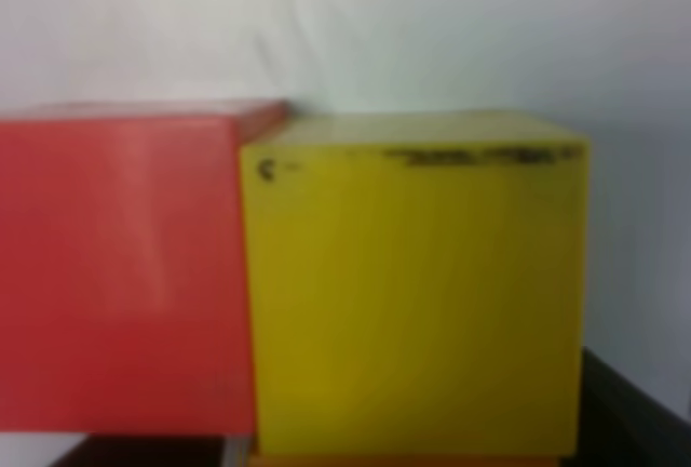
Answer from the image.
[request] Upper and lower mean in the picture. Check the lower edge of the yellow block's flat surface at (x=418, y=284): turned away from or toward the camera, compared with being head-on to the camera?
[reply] away from the camera
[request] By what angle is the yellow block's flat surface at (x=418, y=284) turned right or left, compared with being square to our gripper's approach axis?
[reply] 3° left
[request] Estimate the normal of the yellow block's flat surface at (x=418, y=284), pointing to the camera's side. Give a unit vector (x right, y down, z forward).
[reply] x=-0.03, y=0.25, z=-0.97
